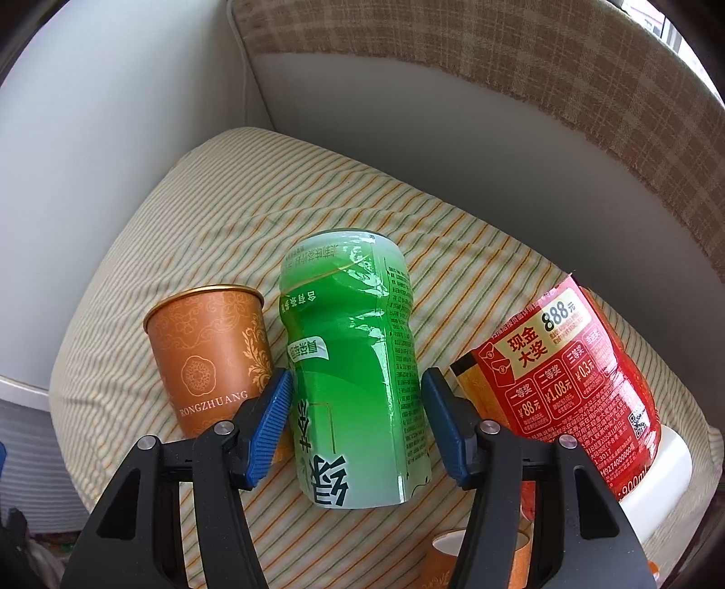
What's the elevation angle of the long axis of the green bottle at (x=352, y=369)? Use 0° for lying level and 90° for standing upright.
4 degrees
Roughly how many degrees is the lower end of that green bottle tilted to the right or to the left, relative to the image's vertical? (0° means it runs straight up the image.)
To the right by 5 degrees
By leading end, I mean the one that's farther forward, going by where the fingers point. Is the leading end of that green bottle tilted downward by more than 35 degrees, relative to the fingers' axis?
No
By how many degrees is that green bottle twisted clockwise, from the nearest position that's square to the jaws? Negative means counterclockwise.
-7
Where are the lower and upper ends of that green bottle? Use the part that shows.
(x=367, y=507) and (x=340, y=229)
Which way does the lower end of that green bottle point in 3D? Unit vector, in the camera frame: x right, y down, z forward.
[0.10, 0.94, -0.34]
